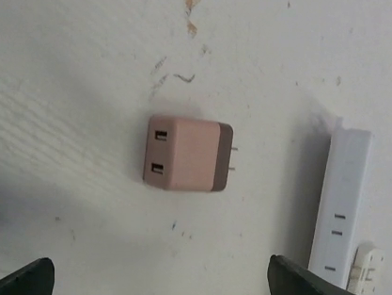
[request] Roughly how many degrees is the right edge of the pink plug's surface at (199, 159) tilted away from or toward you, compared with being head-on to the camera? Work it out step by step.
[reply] Normal (right, down, forward): [0.64, 0.06, -0.76]
Result: away by 41 deg
